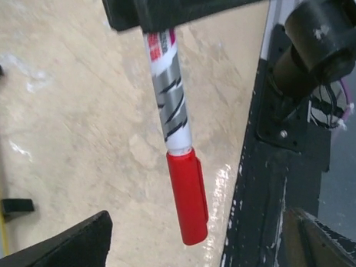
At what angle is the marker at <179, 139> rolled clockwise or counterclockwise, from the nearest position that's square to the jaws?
CCW by 10°
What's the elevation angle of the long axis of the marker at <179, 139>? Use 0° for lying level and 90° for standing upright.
35°
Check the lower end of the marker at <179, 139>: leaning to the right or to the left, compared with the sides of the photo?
Right
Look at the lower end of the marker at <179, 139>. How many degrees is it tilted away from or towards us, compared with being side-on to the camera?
Away by 18°
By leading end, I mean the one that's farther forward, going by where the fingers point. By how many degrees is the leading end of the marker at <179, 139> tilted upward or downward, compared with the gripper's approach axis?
Up by 62°
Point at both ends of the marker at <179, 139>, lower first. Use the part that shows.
<198, 243> and <158, 31>
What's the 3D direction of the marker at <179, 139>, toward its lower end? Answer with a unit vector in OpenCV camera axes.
[0.18, 0.95, 0.26]
